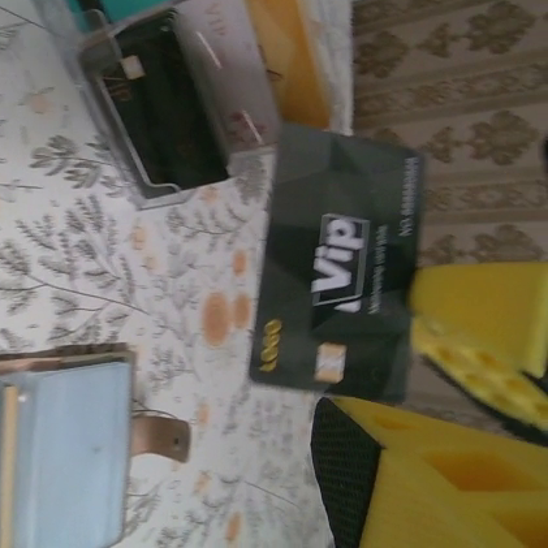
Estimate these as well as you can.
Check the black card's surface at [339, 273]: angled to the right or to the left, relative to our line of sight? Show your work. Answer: Normal (right, down, forward): [0.37, -0.04, -0.93]
Result: right
